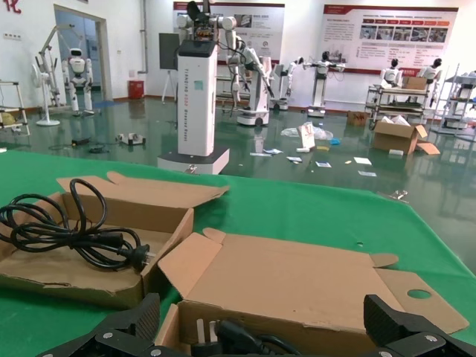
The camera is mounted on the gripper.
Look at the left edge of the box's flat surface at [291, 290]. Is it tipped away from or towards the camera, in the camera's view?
towards the camera

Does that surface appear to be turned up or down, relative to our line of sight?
up

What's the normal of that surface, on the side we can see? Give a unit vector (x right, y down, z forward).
(0.12, -0.98, -0.15)

